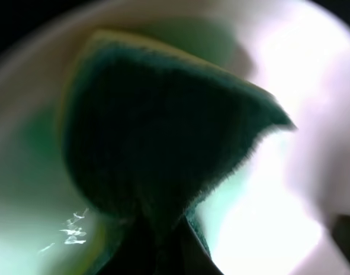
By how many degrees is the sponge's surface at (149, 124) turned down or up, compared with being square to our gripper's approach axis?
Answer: Up by 9°.
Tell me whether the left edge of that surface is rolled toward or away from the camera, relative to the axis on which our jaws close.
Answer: Toward the camera.
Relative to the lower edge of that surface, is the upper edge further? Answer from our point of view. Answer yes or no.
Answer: No.
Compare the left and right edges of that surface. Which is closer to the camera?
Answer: The left edge.
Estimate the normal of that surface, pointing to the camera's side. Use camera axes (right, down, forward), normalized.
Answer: x=0.38, y=0.28, z=-0.88
